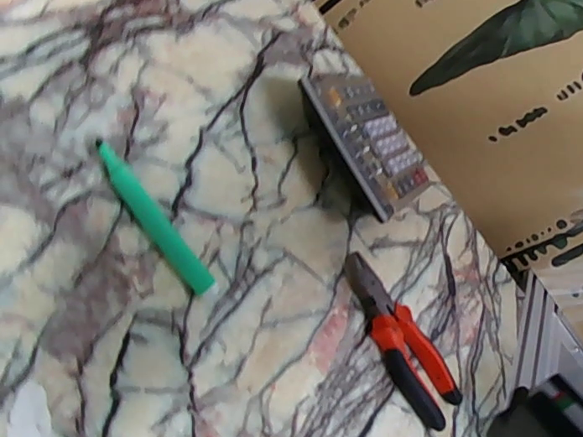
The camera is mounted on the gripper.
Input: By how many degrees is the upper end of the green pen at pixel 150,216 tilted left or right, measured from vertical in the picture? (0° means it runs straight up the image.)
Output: 36° left
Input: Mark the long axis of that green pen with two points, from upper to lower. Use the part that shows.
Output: 97,139 and 208,290
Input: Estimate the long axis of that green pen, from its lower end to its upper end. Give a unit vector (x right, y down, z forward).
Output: (-0.63, -0.77, -0.08)
